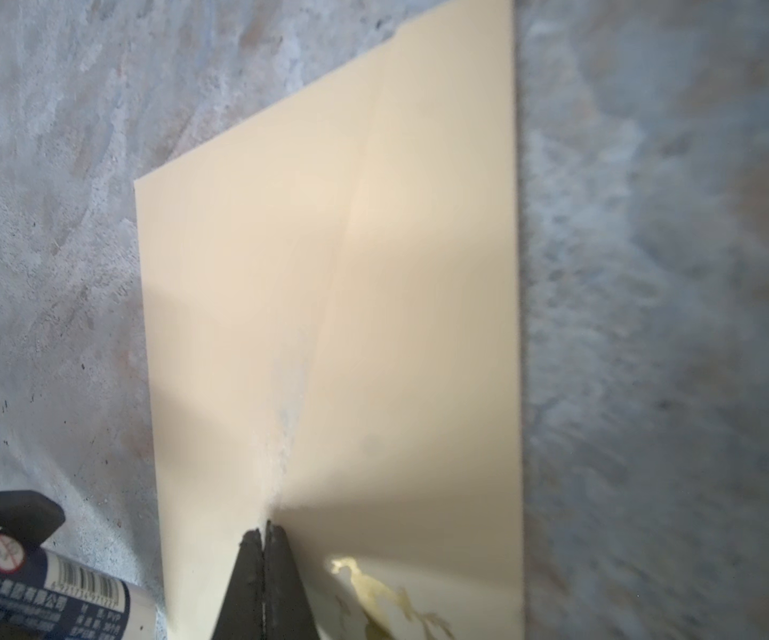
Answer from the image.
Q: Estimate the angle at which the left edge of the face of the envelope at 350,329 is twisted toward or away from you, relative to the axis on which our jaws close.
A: 40° away from me
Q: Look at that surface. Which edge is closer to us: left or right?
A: The right edge
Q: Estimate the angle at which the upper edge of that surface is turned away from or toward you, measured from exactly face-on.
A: 3° toward me
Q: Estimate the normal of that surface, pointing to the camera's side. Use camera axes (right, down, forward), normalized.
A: x=-0.35, y=0.03, z=-0.94
